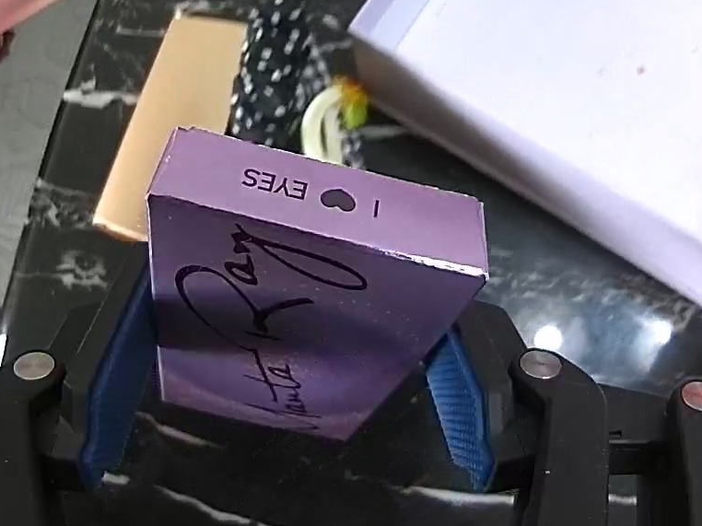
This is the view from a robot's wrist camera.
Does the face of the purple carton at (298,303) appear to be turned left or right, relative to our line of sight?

Left.

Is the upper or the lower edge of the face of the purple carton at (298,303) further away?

The lower edge.

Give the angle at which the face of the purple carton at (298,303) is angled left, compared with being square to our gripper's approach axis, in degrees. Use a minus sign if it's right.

12

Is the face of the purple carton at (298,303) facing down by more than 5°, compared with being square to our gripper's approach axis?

Yes.

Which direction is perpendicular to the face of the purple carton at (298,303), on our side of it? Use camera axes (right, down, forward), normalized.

(-0.12, 0.77, -0.63)

